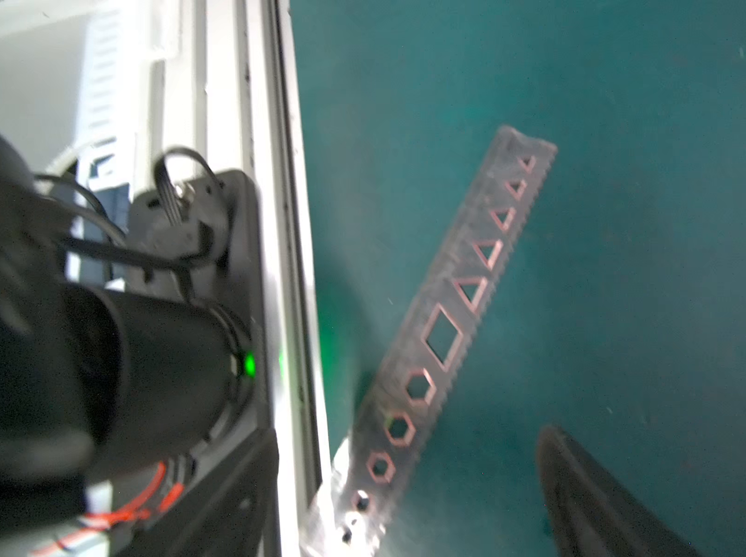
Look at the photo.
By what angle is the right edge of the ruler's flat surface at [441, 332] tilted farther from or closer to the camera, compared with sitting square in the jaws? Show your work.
Normal (right, down, forward): x=-0.20, y=-0.26, z=-0.94
Line between the fingertips: x=1.00, y=0.01, z=-0.08
Result: Closer to the camera by 7°.
